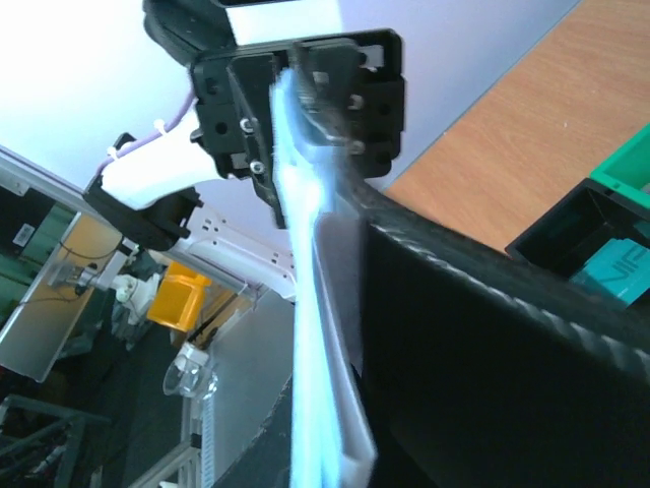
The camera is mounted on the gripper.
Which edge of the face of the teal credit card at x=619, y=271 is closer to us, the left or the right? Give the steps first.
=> Normal (right, down, forward): [-0.69, -0.50, -0.52]
Result: The right edge.
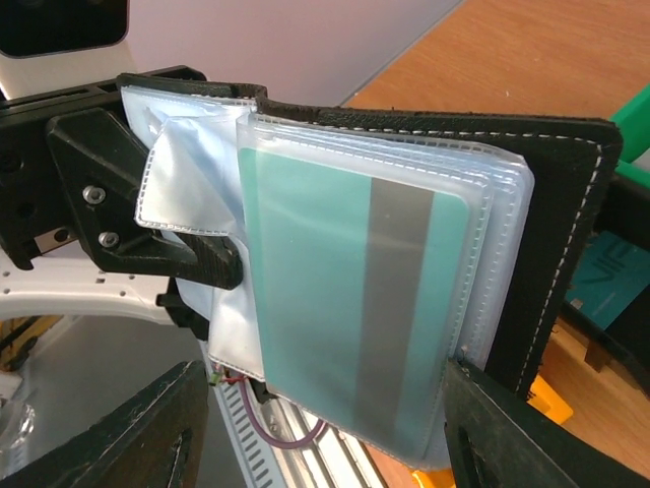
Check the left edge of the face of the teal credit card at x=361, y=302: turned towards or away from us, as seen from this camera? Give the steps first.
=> Normal (right, down, forward): [-0.47, 0.43, -0.77]
Result: Away from us.
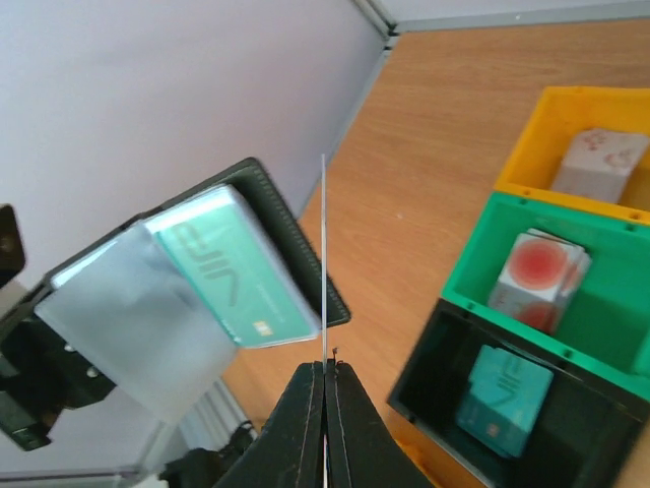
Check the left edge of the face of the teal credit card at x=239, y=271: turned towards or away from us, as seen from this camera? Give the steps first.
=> Normal (right, down, forward): [-0.29, 0.51, -0.81]
Result: Away from us.
